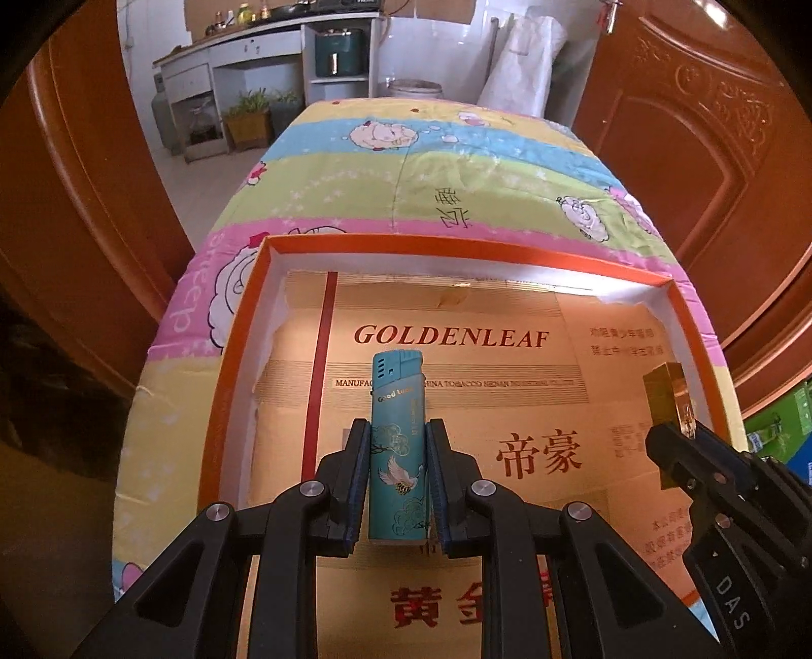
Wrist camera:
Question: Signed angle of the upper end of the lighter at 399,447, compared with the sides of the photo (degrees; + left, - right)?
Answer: -1

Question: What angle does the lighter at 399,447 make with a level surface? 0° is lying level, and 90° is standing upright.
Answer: 1°

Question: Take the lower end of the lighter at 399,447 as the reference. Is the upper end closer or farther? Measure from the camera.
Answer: farther

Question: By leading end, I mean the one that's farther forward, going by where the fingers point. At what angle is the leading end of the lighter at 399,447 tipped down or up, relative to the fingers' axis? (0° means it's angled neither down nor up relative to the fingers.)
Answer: 43° up

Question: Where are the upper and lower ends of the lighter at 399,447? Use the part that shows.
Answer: 400,349 and 397,544

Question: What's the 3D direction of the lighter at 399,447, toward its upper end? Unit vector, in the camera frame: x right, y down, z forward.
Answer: [0.00, -0.83, 0.56]

